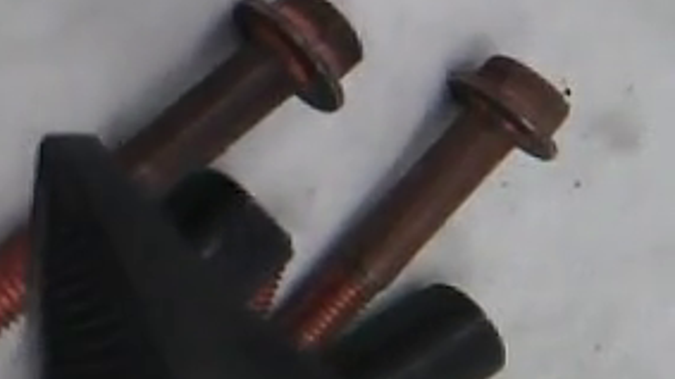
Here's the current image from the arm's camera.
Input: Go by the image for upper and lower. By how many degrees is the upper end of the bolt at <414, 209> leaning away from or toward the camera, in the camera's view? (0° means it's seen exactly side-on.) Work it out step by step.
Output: Ends: upper <540, 76>; lower <291, 339>
Axis, lower to upper (right, down, forward): x=0.67, y=-0.73, z=0.08
Result: away from the camera by 6 degrees
